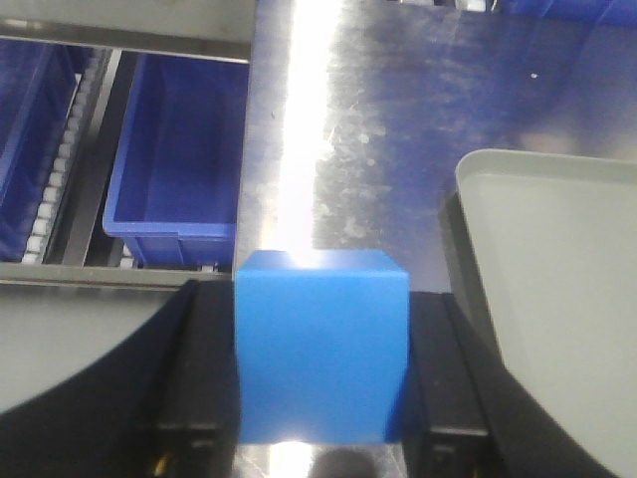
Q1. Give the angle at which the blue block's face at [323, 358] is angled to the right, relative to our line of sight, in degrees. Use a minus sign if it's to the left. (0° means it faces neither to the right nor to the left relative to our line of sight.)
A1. 5

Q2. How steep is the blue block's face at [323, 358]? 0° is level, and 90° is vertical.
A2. 50 degrees

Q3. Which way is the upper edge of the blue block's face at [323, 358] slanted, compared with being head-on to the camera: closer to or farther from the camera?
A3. Closer

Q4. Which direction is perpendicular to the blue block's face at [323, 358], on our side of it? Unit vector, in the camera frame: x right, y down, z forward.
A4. [0.07, 0.24, -0.97]

